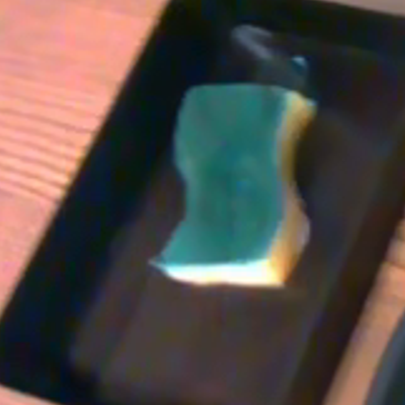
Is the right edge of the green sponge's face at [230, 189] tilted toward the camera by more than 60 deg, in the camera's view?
no
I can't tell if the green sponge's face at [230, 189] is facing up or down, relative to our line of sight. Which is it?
up
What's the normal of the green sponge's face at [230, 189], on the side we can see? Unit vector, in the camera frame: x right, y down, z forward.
[-0.60, -0.39, -0.70]
